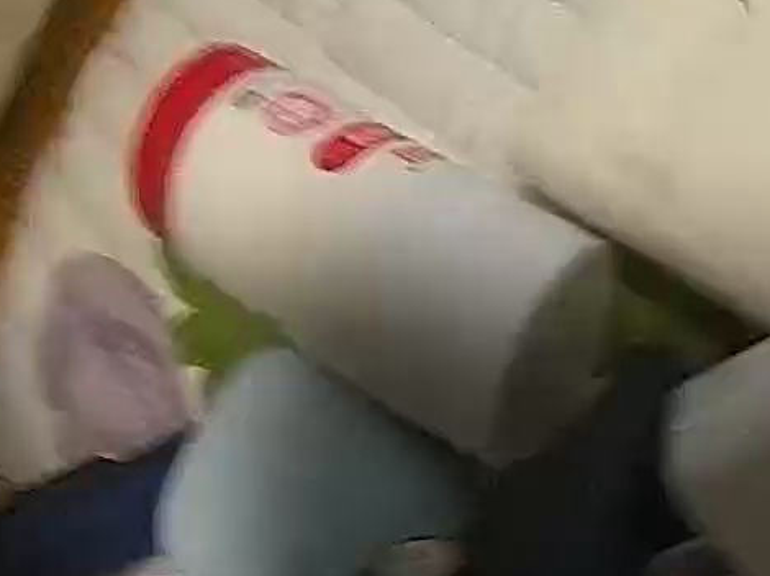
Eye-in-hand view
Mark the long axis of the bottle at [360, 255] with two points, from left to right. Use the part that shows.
[143, 107] and [591, 385]
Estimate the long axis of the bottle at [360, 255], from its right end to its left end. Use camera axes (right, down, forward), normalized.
(-0.78, -0.43, 0.46)
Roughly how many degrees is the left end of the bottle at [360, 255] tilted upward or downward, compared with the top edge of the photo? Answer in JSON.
{"direction": "up", "degrees": 32}
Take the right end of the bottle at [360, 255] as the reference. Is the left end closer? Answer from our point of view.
No.
